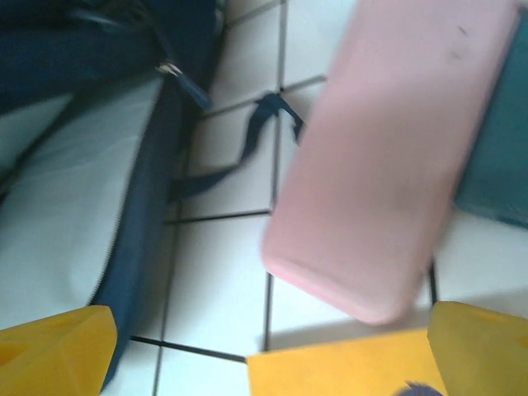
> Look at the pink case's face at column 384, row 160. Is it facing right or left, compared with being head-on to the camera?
Left.
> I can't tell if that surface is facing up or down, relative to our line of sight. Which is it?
Up.
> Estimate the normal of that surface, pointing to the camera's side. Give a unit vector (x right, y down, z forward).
(-0.54, -0.28, -0.79)
